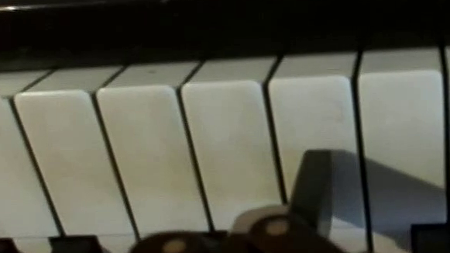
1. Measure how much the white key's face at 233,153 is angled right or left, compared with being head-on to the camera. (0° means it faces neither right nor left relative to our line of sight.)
Left by 17 degrees
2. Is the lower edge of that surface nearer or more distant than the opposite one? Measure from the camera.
More distant
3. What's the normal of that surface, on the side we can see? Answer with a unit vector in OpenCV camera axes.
x=-0.28, y=0.45, z=-0.85
